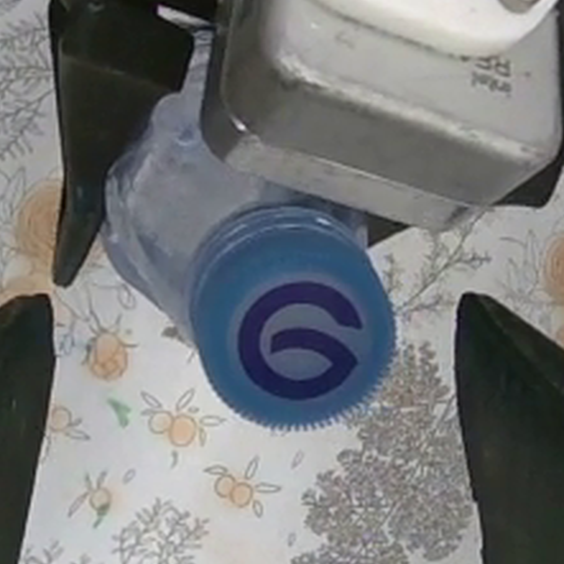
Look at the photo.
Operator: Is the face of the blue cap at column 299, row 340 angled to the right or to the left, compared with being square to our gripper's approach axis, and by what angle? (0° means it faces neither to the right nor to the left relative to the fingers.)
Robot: 9 deg right
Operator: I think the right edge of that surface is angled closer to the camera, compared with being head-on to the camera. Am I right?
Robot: No
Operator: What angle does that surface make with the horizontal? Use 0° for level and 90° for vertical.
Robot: 26 deg
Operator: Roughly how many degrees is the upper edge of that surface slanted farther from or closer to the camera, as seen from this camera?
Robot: 25 deg closer
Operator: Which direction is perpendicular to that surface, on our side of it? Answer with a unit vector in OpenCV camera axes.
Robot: (0.14, 0.37, -0.92)
